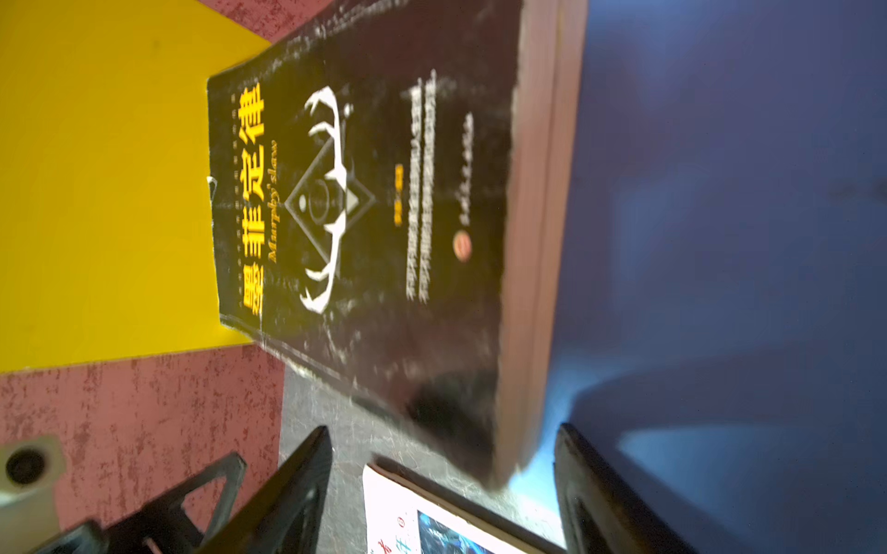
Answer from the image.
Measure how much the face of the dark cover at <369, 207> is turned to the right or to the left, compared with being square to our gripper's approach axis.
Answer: To the left by 42 deg.
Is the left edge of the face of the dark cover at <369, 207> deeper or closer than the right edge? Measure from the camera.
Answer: Deeper.
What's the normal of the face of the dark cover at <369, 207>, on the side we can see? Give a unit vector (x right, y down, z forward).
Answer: (-0.61, 0.06, -0.79)
